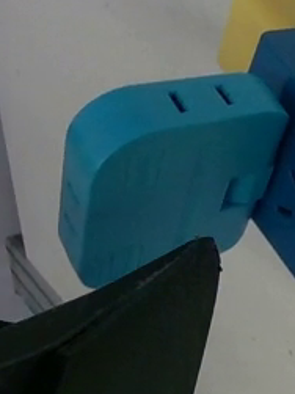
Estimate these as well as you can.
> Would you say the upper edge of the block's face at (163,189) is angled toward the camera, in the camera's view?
Yes
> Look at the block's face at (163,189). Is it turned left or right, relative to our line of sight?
Right
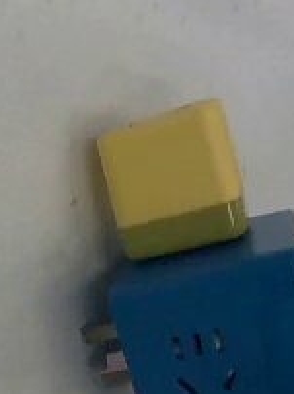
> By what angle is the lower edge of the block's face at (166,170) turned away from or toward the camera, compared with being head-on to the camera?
5° away from the camera
